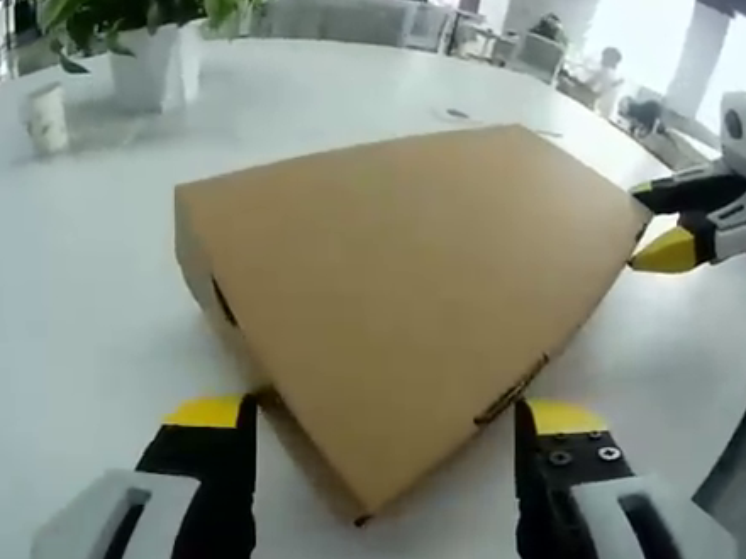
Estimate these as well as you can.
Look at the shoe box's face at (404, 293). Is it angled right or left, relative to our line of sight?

right

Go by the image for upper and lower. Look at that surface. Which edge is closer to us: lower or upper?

the lower edge

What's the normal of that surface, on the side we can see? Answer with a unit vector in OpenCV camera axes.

(0.19, -0.65, -0.74)

